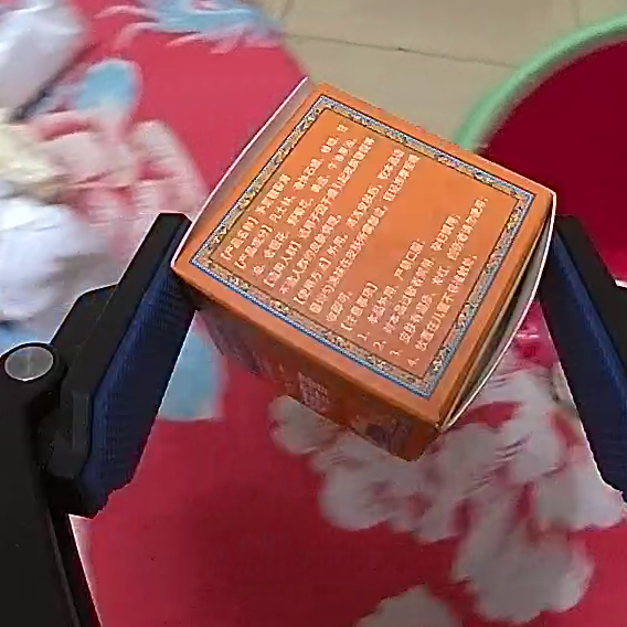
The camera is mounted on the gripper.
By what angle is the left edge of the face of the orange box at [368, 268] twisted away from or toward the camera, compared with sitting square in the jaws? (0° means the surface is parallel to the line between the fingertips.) 2 deg toward the camera
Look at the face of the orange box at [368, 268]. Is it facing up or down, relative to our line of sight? up
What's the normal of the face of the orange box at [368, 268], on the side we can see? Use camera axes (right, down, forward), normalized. (-0.02, -0.31, -0.95)
